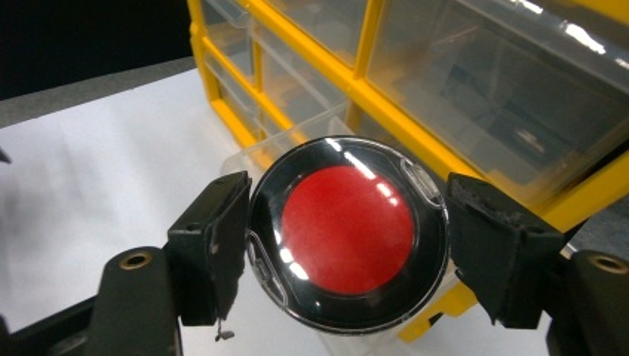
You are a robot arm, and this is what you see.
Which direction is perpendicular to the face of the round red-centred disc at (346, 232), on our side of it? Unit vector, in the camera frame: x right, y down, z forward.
[-0.03, -0.37, -0.93]

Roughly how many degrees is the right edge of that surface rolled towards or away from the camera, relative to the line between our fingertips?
2° towards

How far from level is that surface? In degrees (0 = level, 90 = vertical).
16°

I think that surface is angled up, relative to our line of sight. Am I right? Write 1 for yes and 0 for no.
1

